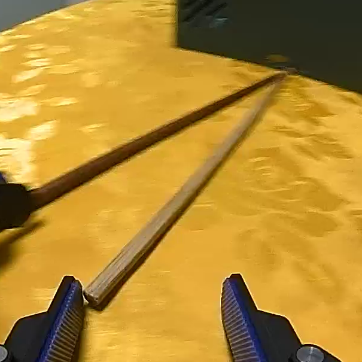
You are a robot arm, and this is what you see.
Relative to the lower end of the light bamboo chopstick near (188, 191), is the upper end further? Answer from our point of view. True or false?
true
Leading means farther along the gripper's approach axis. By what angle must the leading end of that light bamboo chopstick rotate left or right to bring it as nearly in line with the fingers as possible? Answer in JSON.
{"turn": "left", "degrees": 35}
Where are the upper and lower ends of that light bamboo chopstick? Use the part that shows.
(286, 75) and (88, 304)
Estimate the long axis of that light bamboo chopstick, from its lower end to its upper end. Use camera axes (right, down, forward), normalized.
x=0.48, y=-0.52, z=0.71
